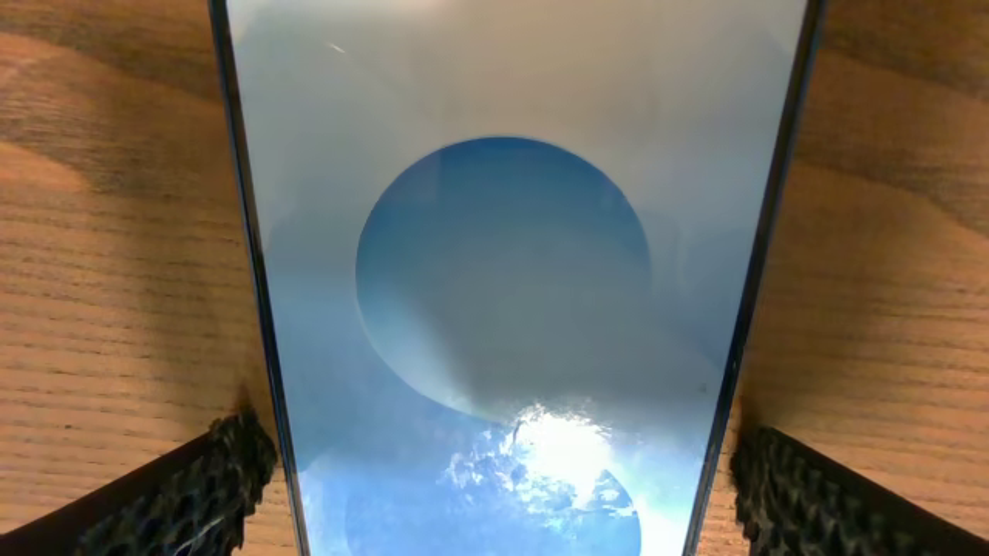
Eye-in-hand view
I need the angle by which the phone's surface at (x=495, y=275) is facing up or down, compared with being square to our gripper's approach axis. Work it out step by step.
Normal (right, down, forward): (-0.01, 0.36, -0.93)
Fingers: (0.01, -0.44, 0.90)
Result: up by 5°
